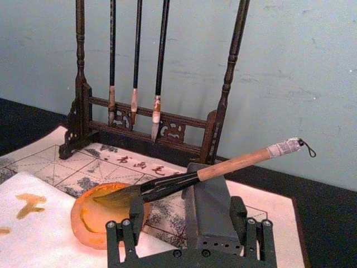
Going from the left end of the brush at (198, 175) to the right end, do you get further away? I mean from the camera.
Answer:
Nope.
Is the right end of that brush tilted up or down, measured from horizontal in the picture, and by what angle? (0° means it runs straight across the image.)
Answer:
Up by 17°.
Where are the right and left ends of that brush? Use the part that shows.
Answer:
(305, 142) and (95, 206)
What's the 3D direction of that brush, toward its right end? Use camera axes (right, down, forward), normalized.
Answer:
[0.91, -0.33, -0.25]
